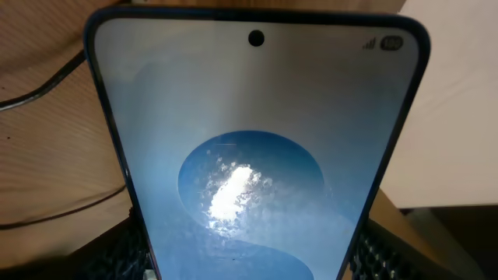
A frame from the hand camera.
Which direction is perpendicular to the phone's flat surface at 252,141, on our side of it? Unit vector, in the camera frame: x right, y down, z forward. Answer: (-0.04, 0.47, -0.88)
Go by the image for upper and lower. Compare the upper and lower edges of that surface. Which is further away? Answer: lower
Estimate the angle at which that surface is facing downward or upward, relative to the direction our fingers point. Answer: down by 2°
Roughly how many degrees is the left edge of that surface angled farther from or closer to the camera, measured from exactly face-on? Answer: farther by 2°
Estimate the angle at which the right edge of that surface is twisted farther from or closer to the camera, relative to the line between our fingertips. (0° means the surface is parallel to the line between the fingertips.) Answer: closer by 2°
